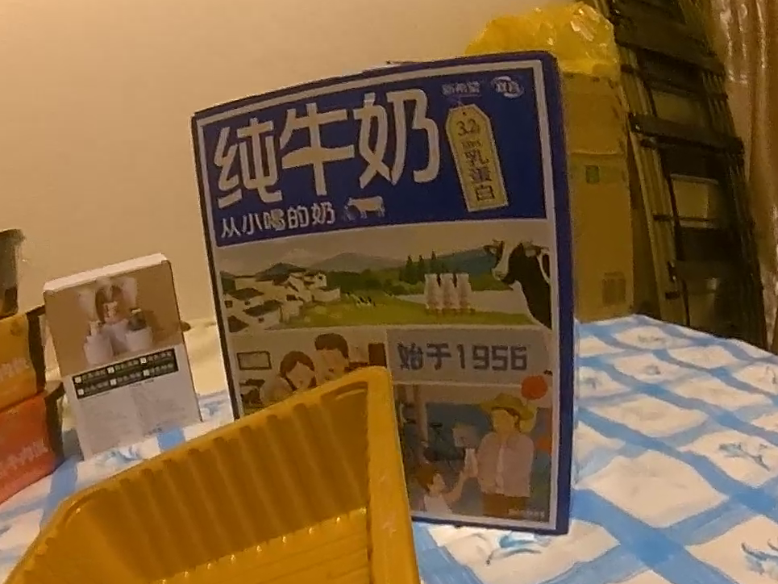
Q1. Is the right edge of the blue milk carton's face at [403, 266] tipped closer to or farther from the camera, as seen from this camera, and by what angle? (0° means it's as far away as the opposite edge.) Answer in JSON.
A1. {"direction": "closer", "degrees": 19}

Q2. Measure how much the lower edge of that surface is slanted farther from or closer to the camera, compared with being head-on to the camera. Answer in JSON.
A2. {"direction": "farther", "degrees": 6}

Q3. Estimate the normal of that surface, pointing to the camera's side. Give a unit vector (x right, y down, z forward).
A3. x=-0.34, y=0.14, z=-0.93

